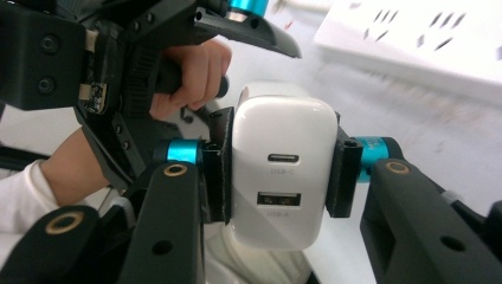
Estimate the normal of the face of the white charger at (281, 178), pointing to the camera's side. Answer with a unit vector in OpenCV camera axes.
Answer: x=-0.01, y=0.29, z=-0.96
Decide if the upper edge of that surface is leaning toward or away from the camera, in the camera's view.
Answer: Toward the camera
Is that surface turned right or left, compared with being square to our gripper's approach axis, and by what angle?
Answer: Left by 1°
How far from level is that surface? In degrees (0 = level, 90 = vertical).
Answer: 61°
